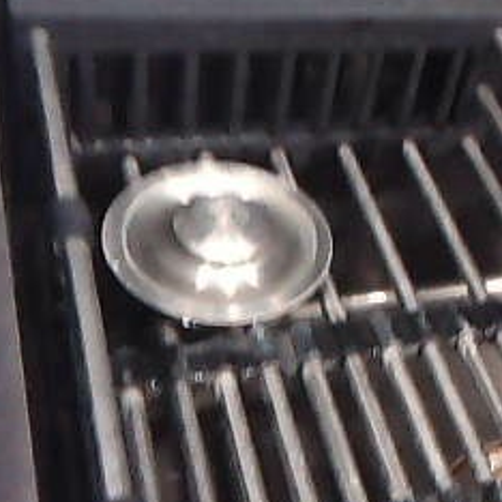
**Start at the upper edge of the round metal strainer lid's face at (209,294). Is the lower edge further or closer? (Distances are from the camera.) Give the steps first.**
Normal (right, down, forward): [0.09, -0.66, -0.74]
Result: closer

